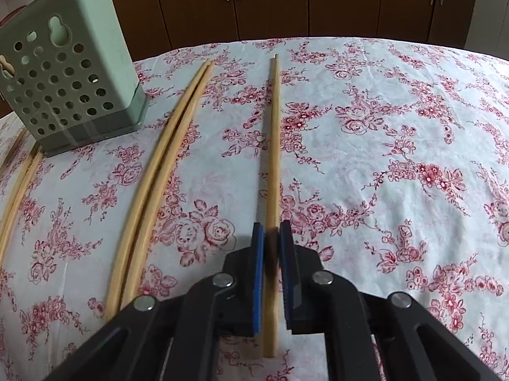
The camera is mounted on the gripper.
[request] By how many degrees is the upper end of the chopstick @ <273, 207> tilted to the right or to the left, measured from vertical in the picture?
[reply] Right by 2°
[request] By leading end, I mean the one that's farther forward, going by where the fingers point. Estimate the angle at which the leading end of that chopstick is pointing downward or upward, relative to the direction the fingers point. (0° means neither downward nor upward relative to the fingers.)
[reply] Up by 36°
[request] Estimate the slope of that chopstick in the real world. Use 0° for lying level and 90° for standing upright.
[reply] 0°
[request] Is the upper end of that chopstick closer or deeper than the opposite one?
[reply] Deeper
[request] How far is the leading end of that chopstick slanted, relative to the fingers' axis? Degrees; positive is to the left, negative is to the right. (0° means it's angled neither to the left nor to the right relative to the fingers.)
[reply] -2
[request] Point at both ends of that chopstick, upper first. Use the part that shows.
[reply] <277, 54> and <268, 357>
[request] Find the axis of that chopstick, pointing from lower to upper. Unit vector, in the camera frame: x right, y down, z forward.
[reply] [0.07, -0.82, 0.56]
